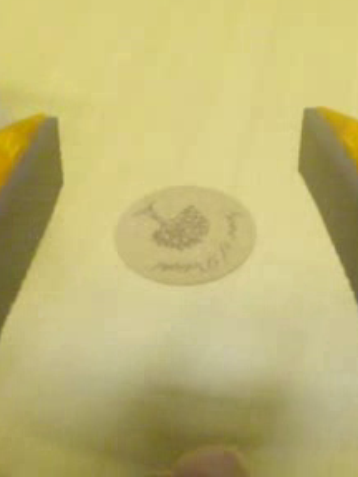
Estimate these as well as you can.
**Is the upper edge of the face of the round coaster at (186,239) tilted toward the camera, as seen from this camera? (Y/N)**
N

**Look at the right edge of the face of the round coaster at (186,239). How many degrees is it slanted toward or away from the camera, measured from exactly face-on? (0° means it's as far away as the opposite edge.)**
4° toward the camera.

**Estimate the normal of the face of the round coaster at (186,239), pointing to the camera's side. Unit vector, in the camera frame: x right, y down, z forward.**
x=-0.08, y=-0.35, z=-0.93

